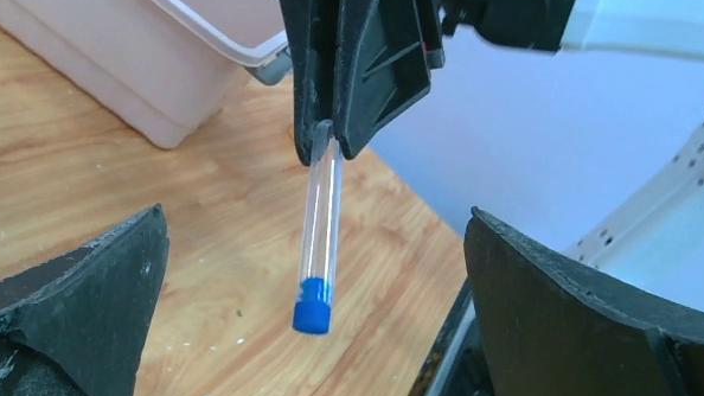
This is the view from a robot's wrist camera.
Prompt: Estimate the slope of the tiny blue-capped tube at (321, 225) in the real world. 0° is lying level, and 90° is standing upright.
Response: 20°.

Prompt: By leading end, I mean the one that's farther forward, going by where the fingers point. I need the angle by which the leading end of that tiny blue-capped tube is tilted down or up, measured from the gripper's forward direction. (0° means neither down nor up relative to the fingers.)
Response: 3° up.

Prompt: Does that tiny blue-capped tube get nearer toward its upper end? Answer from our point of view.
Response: No.

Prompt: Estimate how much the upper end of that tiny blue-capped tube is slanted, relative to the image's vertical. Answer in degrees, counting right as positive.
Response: 5

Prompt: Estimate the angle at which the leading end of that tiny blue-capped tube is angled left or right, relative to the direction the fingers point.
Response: 4° right.

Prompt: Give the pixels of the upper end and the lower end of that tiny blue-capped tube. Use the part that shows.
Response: (330, 121) and (311, 334)

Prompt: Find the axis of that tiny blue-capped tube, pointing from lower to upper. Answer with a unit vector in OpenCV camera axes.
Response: [0.05, -0.85, 0.53]

